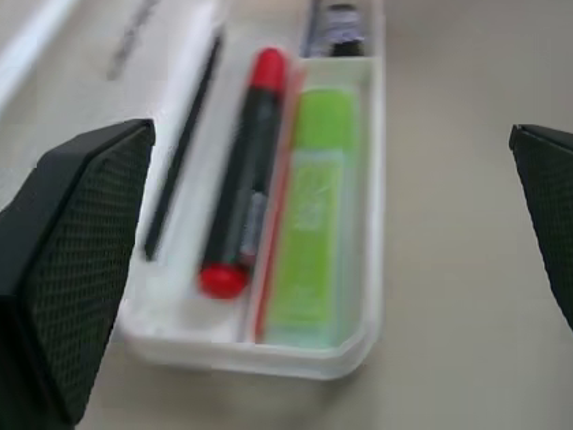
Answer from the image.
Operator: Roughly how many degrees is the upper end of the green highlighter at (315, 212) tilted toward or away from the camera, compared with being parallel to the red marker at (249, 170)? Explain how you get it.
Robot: Ends: upper (330, 88); lower (298, 346)
Axis, lower to upper (right, down, forward): (0.14, -0.88, 0.46)
Other ends: upper (275, 48); lower (222, 299)
Other axis, lower to upper: (0.12, -0.84, 0.53)
Result: 4° toward
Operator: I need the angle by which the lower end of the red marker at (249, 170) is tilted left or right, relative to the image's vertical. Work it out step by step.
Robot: Ends: lower (222, 299); upper (275, 48)
Result: 12° left
